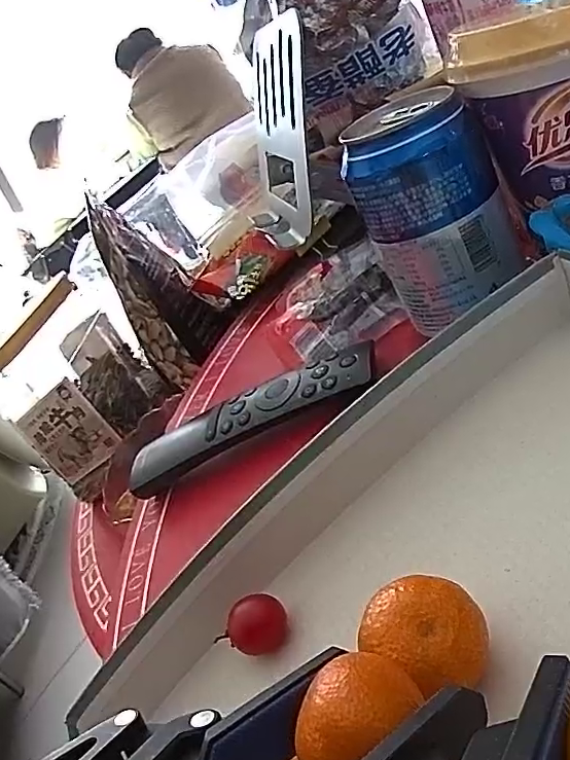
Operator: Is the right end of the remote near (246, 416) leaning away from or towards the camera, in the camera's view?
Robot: Towards.
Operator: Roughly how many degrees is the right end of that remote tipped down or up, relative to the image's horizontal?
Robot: Up by 27 degrees.
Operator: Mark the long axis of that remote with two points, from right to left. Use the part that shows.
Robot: (371, 356) and (126, 484)
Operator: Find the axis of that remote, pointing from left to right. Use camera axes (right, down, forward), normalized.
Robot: x=0.85, y=-0.38, z=-0.37
